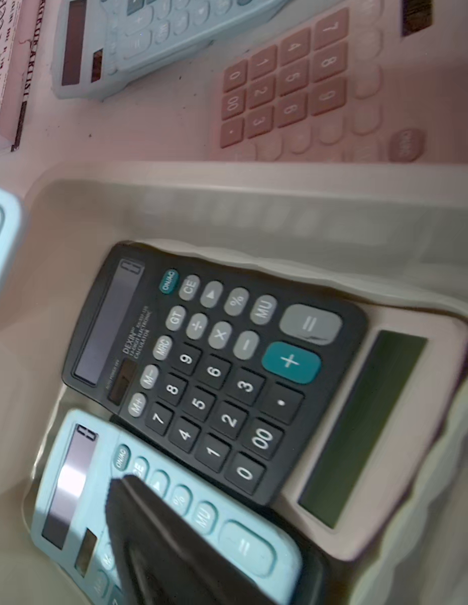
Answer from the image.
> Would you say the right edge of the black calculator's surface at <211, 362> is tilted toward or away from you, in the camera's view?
Toward me.
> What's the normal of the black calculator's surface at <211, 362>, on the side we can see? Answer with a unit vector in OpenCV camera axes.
x=-0.19, y=-0.15, z=-0.97
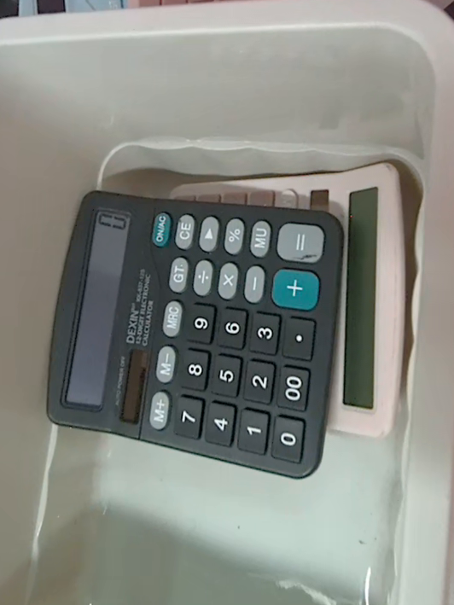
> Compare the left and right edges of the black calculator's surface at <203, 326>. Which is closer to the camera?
The right edge.
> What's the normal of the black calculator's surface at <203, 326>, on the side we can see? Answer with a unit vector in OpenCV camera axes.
x=-0.29, y=-0.06, z=-0.95
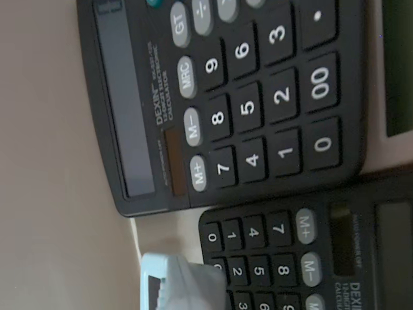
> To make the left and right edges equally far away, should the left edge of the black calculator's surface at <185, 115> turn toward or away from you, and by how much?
Turn it 35 deg toward me.
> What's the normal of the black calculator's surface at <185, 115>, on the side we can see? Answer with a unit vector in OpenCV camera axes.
x=-0.53, y=0.01, z=-0.85
